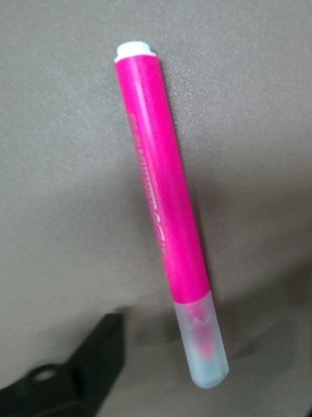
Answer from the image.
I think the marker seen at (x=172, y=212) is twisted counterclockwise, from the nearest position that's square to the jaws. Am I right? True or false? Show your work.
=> Ends: lower (x=212, y=387); upper (x=133, y=41)
Axis, upper to lower (right, down, forward): x=0.22, y=0.96, z=0.16
Fingers: x=0.22, y=-0.15, z=0.96
Result: true
